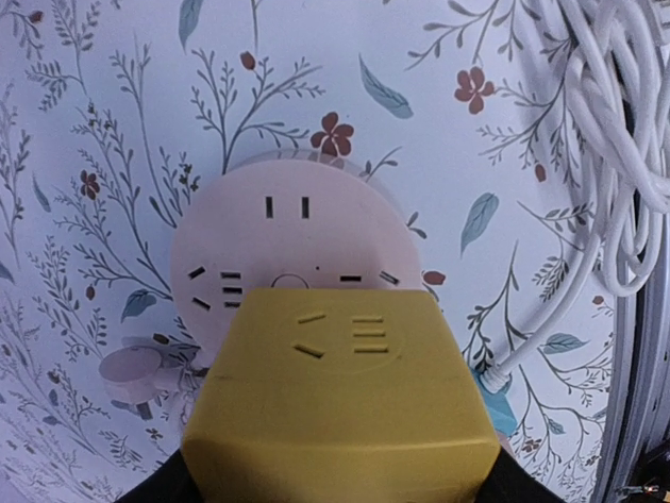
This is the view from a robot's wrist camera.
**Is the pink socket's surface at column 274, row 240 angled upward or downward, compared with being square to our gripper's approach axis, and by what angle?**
6° up.

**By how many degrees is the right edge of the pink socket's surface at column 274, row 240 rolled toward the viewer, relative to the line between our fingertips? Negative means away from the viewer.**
0

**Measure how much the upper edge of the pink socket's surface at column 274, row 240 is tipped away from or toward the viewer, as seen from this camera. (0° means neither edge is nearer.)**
19° toward.

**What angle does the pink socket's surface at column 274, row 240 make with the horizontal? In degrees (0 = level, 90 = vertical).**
1°.

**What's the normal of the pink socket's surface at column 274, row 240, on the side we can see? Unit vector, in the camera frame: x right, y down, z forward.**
(-0.01, 0.35, -0.94)

